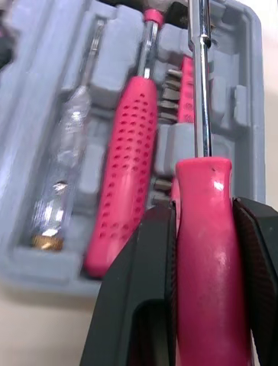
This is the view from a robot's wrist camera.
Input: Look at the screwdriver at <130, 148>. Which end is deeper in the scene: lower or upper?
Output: upper
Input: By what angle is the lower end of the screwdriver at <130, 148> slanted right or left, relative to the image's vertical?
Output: 10° left
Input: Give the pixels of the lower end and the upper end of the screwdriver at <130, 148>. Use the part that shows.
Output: <107, 278> and <155, 10>
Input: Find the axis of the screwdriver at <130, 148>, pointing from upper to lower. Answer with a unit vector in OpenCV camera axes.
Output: [-0.14, 0.92, -0.37]
